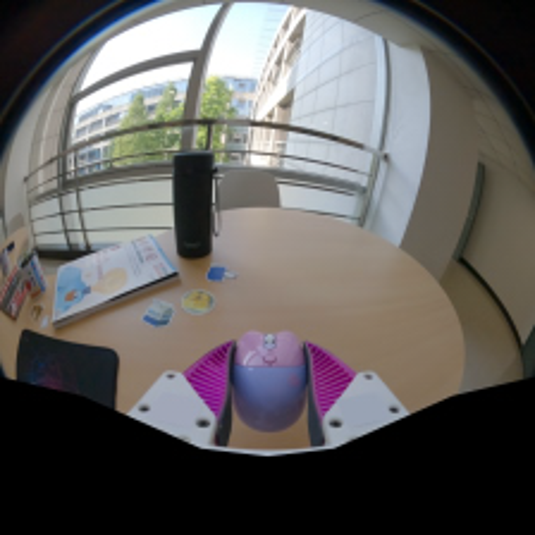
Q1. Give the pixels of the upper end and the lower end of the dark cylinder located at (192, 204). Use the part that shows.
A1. (193, 151) and (195, 257)

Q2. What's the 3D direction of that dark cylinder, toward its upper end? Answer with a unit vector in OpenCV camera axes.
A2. [0.11, -0.85, -0.52]

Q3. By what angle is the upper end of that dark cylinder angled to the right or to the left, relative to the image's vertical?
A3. left by 1 degree

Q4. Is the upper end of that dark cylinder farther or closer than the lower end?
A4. closer

